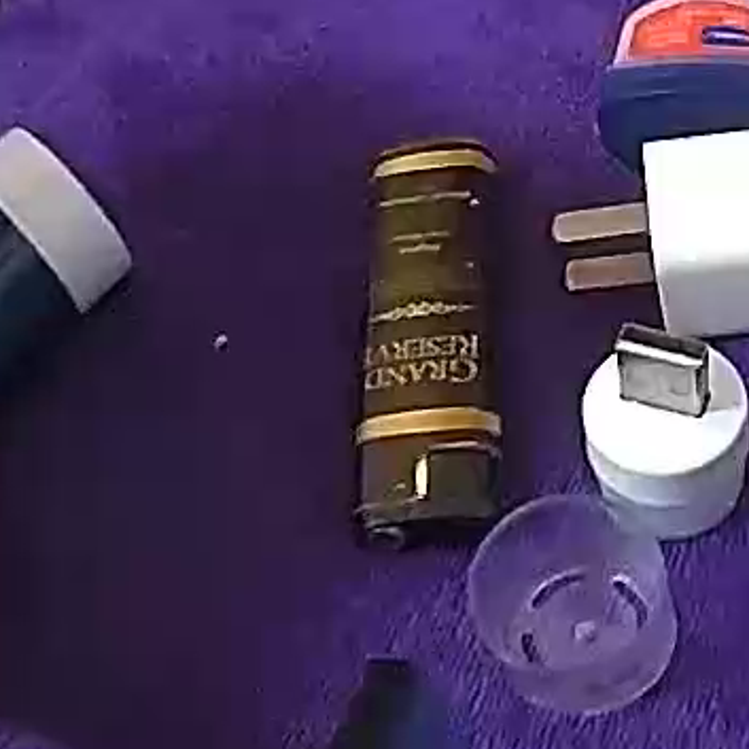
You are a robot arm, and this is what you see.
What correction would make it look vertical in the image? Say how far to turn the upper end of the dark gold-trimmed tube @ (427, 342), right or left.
0°
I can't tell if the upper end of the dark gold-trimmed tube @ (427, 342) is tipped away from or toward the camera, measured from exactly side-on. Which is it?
away
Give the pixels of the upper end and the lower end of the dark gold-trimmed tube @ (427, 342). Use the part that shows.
(428, 140) and (430, 544)
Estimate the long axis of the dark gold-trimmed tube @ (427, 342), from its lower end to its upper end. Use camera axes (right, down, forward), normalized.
[0.02, -0.83, 0.56]
